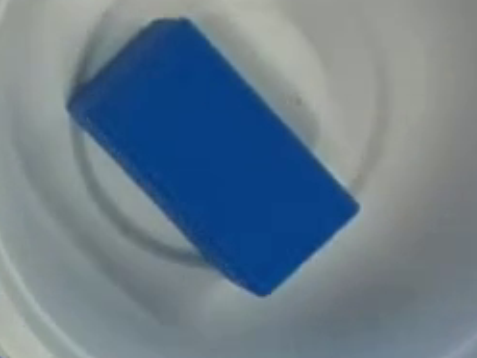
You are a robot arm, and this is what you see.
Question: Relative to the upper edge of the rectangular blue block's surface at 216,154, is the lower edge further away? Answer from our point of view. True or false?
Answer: true

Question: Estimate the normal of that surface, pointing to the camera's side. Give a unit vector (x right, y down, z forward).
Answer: [0.06, 0.18, -0.98]

